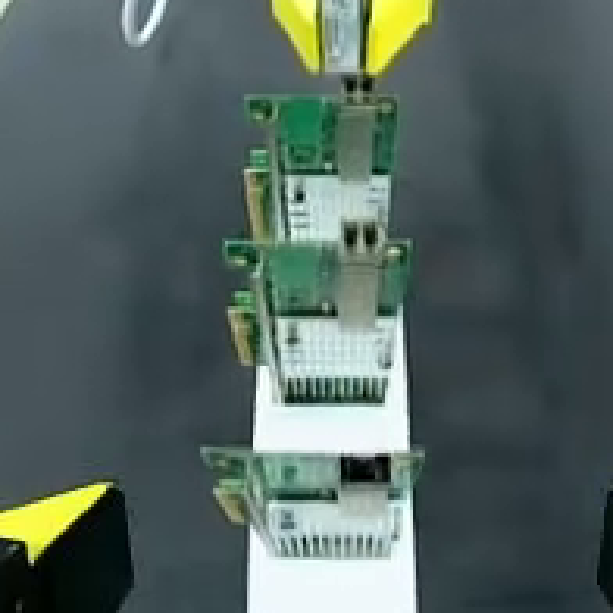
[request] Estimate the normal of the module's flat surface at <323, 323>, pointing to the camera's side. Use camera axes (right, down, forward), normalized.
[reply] (-0.05, 0.84, -0.54)
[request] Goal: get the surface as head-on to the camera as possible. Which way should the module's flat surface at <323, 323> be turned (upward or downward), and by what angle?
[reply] turn it up by 58 degrees
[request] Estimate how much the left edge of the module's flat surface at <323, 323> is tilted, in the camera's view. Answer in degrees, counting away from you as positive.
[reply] 3
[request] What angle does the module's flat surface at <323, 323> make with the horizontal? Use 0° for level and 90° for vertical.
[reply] 88 degrees
